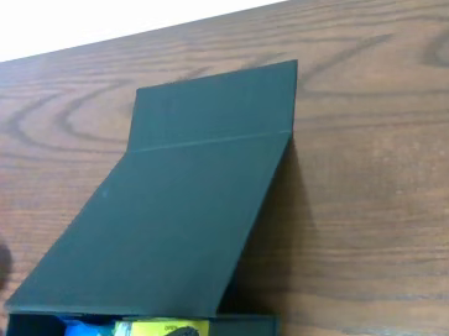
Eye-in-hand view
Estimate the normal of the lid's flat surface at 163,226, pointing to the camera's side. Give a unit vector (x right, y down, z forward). [-0.50, -0.68, -0.53]
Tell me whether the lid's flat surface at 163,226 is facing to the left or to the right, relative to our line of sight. left
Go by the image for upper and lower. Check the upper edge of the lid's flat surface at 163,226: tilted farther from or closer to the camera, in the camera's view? farther
